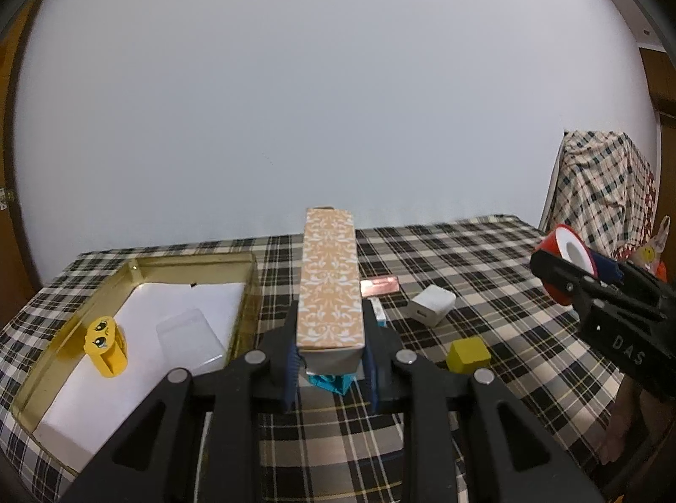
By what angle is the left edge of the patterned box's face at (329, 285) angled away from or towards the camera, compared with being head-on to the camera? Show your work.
Normal (right, down, forward): x=0.06, y=-0.65, z=-0.75
Result: 2 degrees towards
